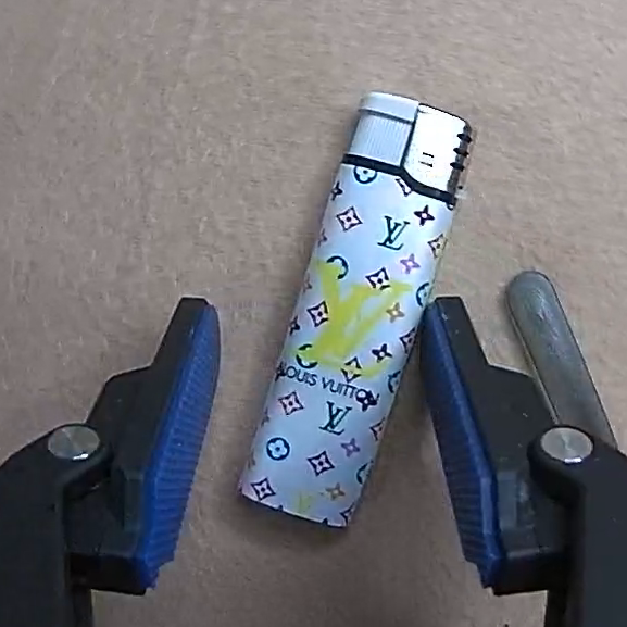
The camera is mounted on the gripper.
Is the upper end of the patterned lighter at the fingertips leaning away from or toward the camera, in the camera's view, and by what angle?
3 deg toward
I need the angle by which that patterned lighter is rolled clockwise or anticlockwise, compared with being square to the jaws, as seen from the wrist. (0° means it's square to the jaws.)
19 deg clockwise
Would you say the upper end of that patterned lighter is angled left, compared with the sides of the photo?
nope
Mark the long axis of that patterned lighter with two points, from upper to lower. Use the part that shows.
[424, 102] and [291, 517]
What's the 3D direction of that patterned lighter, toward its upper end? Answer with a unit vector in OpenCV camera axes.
[0.30, -0.95, -0.07]
